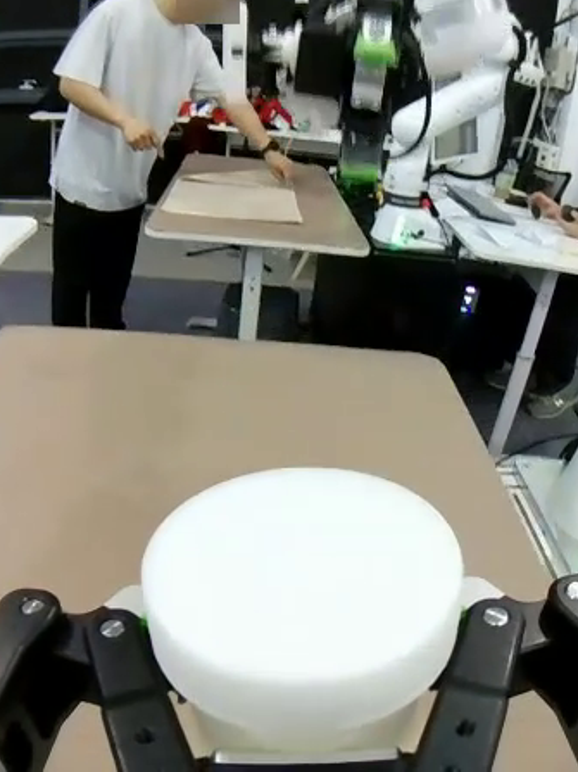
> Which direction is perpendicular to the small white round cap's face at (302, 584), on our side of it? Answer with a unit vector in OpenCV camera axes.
[-0.03, -0.86, -0.51]
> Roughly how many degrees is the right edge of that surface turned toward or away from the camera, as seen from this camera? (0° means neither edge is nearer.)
2 degrees toward the camera
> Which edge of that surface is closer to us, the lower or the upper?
the lower edge
